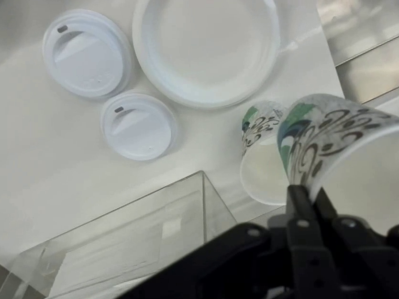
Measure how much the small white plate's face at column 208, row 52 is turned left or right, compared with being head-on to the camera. 0°.
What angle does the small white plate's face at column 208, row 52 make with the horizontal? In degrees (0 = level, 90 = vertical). 4°.
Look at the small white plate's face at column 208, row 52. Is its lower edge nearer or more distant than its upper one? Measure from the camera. More distant.
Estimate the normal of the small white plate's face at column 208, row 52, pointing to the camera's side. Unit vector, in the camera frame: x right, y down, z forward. x=-0.02, y=0.46, z=-0.89
